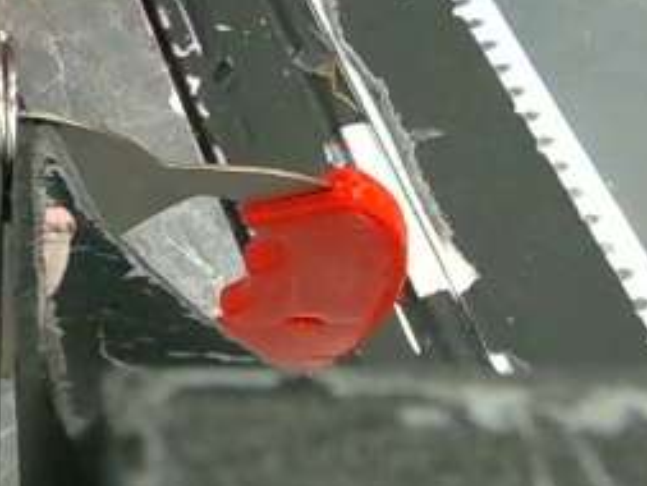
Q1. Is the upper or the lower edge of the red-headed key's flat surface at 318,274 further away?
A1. lower

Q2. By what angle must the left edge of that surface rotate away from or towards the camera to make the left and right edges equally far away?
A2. turn it away from the camera by 5°

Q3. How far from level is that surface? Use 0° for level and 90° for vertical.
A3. 58°

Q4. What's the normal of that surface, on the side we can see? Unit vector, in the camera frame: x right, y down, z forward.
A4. [0.07, 0.61, -0.79]

